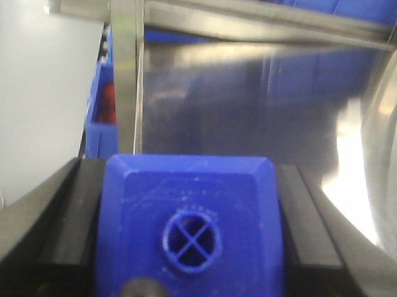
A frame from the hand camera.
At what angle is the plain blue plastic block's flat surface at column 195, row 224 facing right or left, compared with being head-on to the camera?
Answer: 6 deg right.
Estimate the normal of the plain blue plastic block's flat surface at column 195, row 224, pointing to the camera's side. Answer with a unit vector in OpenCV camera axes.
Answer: (0.11, -0.26, -0.96)
